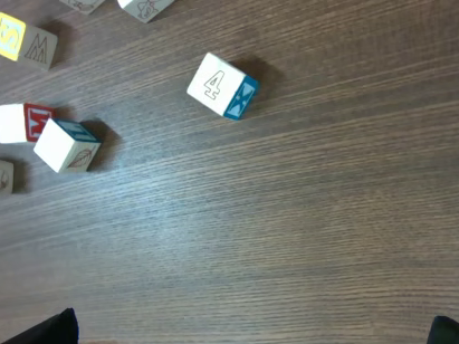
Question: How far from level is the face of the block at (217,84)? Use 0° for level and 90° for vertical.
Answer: 3 deg

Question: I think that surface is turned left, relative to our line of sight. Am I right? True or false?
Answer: true

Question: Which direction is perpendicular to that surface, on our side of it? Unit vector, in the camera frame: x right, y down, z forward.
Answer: (-0.37, 0.06, -0.93)

